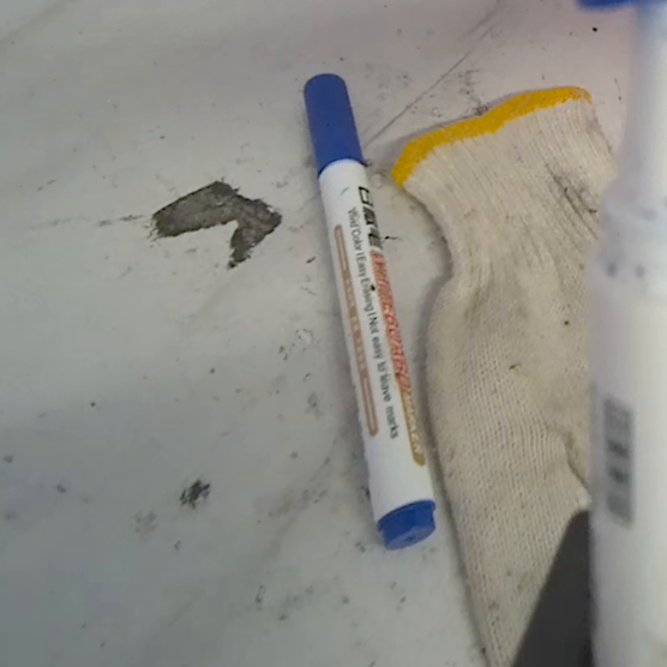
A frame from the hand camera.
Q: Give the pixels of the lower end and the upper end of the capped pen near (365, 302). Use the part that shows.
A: (410, 545) and (323, 74)
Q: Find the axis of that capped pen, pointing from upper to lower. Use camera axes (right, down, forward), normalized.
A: x=0.18, y=0.87, z=-0.46
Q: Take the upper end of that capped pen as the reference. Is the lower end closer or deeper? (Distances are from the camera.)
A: Closer.
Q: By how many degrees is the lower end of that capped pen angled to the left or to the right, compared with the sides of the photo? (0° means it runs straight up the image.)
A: 10 deg to the right.
